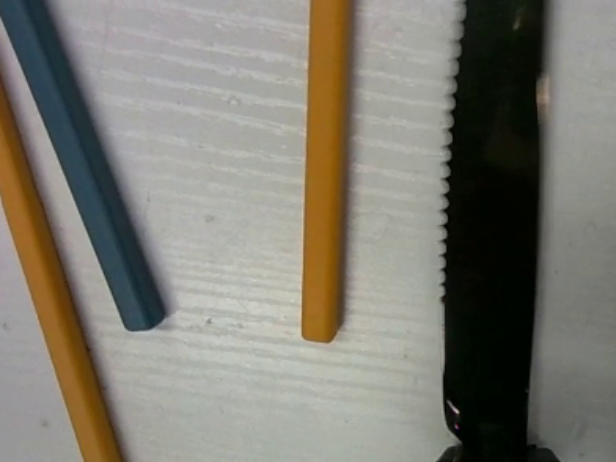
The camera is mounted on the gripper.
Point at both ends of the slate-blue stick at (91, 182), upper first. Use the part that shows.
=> (16, 0) and (148, 329)
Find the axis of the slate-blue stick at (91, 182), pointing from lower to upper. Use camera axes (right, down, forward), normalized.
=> [-0.22, -0.96, -0.14]
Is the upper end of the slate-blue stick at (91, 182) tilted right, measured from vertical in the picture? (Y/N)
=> N
